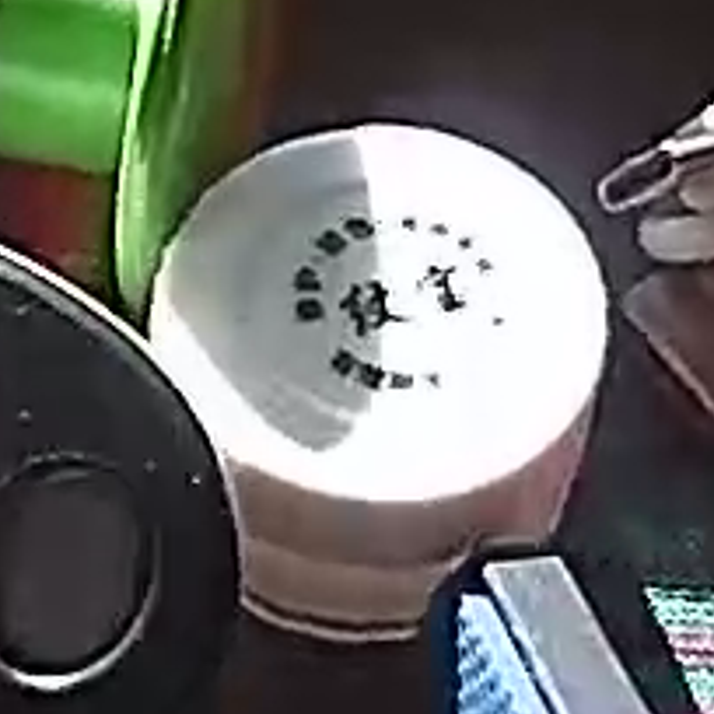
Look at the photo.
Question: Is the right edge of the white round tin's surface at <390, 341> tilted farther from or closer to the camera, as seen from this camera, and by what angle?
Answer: 5° farther.

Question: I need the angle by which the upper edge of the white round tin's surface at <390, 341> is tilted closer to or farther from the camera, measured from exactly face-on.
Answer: 33° farther.

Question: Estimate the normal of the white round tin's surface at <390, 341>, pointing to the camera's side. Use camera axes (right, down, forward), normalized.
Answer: x=0.06, y=-0.54, z=-0.84

